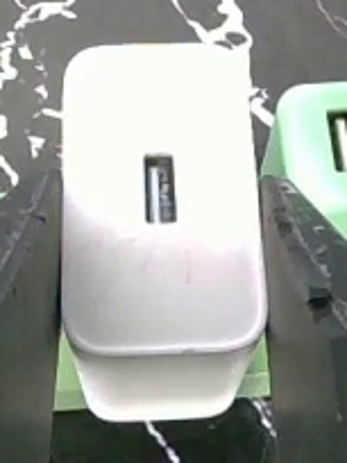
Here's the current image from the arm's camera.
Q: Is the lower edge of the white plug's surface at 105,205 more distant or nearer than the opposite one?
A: nearer
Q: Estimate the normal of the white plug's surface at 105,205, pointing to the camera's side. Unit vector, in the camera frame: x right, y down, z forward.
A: [0.02, -0.38, -0.93]
